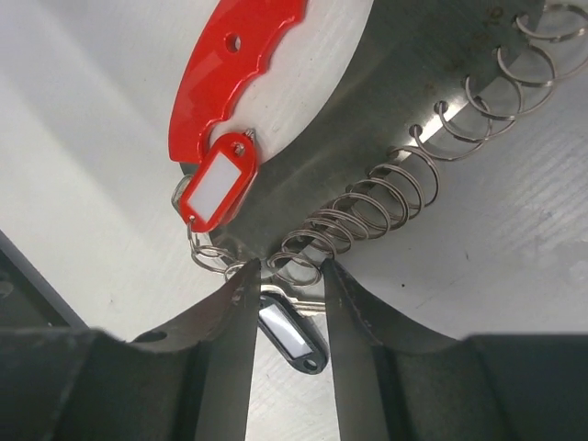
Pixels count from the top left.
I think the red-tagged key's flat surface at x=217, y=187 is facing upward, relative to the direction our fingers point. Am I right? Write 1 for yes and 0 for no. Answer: 1
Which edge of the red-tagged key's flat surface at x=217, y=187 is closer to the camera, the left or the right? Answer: The right edge.
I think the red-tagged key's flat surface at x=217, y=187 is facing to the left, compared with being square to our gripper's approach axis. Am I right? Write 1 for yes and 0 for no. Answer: 1
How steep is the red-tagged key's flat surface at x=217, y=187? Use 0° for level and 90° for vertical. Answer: 9°.
